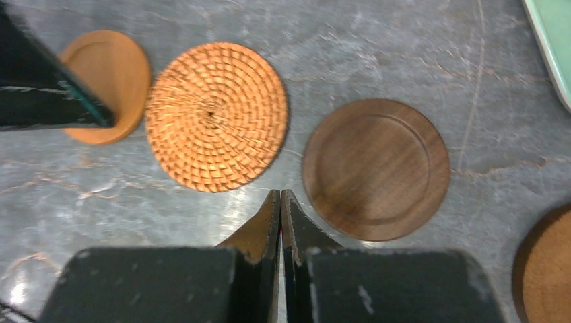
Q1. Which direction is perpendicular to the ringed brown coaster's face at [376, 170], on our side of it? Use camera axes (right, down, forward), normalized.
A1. [-0.20, -0.04, -0.98]

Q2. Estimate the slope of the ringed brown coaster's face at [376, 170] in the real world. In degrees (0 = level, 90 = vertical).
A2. 1 degree.

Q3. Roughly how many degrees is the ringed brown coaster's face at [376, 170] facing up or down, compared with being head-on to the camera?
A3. Up by 1 degree.

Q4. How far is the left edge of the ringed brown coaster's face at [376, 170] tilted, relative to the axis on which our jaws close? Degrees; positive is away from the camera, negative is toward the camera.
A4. 12

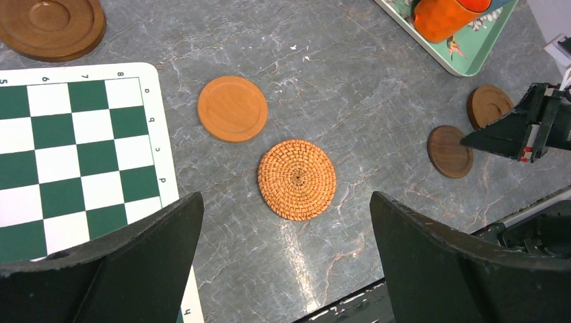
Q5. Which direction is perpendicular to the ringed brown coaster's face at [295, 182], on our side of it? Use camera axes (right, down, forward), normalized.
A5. [0.28, -0.22, -0.94]

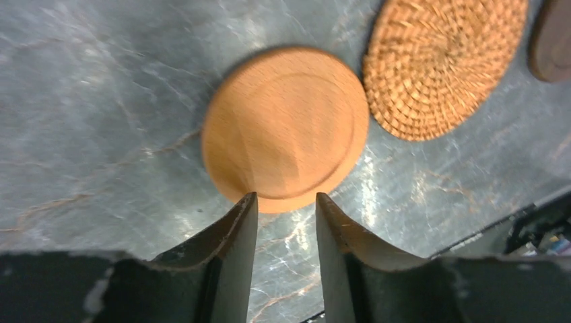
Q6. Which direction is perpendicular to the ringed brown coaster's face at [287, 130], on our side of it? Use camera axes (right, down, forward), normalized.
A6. [0.36, 0.49, -0.79]

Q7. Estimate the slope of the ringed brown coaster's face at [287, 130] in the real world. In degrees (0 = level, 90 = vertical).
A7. 0 degrees.

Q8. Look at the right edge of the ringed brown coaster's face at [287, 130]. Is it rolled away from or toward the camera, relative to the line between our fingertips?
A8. Away from the camera.

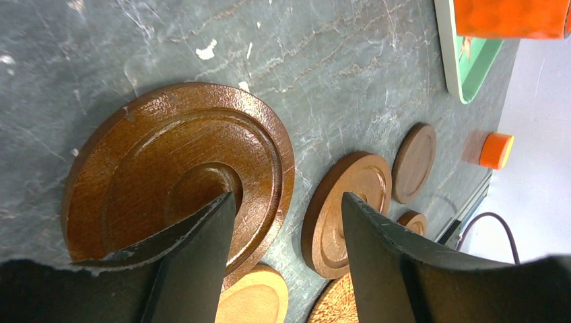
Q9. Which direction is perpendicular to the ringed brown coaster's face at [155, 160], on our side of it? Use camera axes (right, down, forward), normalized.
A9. [0.68, 0.29, -0.67]

